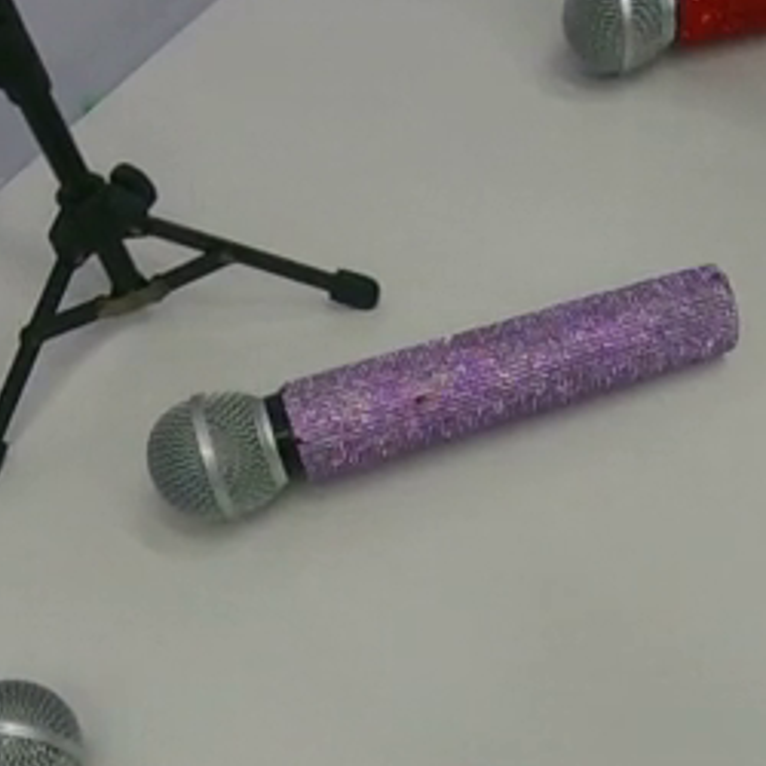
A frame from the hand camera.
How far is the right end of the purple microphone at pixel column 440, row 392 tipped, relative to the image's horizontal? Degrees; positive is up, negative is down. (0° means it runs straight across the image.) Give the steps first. Ends: right column 735, row 301; left column 153, row 482
Result: 17
